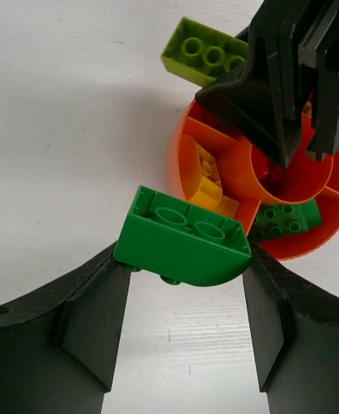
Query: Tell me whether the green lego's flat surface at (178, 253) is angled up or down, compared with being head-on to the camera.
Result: down
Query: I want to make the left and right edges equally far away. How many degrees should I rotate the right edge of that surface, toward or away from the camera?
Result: turn it 2 degrees away from the camera
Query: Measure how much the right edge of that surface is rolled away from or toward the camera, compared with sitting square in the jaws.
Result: 1 degree away from the camera
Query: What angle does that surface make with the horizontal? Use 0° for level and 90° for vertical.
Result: 26 degrees
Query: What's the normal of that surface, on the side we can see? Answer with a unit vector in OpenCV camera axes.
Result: (-0.05, 0.42, -0.91)
